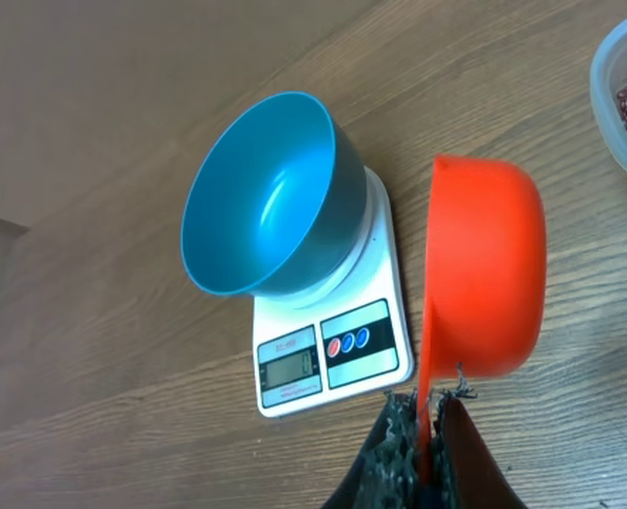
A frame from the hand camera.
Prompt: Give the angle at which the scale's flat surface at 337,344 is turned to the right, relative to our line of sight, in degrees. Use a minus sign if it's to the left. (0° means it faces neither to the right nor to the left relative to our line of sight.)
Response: -40

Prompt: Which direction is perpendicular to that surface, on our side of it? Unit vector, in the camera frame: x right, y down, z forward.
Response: x=-0.67, y=-0.23, z=-0.70

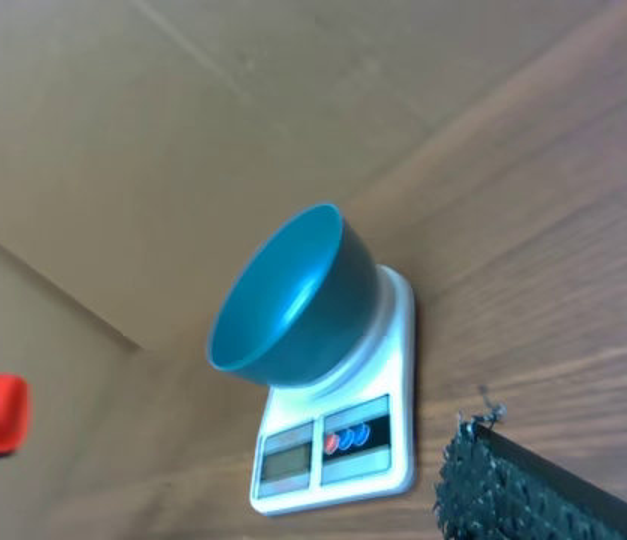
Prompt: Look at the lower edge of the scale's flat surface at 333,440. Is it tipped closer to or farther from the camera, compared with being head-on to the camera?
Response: Closer

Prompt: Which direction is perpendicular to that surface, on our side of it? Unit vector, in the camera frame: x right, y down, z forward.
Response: x=-0.72, y=-0.51, z=-0.47

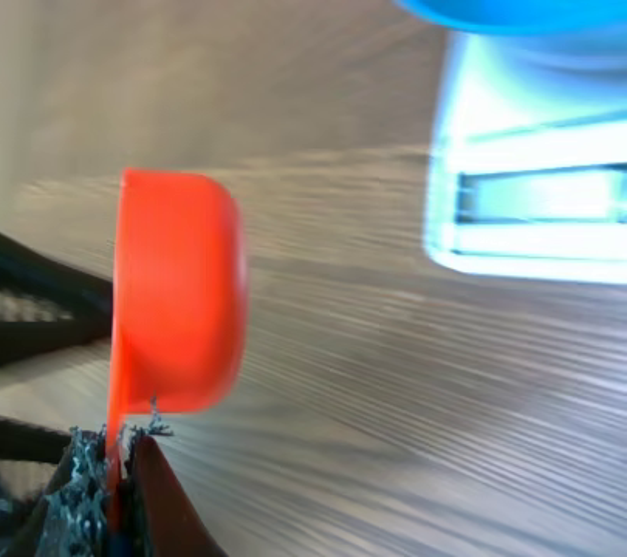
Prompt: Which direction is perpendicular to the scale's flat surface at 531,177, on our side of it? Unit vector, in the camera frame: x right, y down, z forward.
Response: x=-0.62, y=-0.04, z=-0.78

